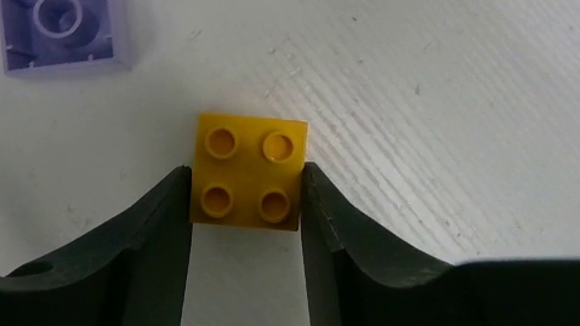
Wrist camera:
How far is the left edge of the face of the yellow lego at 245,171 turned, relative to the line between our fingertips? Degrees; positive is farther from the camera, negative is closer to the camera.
-1
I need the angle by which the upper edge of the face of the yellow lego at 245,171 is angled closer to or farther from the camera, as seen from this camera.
Closer by 7°
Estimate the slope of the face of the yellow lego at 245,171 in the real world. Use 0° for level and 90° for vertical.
4°
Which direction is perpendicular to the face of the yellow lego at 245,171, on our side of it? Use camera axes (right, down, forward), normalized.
(0.07, 0.11, -0.99)
